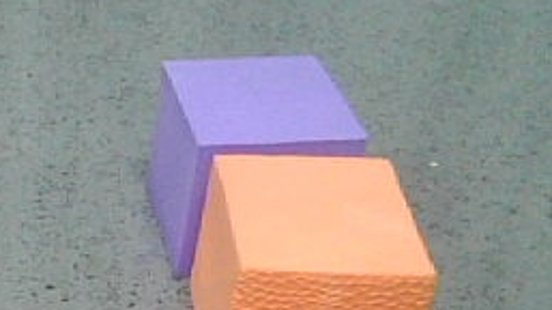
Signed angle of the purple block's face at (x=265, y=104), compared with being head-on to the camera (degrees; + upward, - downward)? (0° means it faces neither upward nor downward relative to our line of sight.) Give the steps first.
Normal (right, down, forward): x=0.16, y=-0.83, z=-0.53
Result: 60
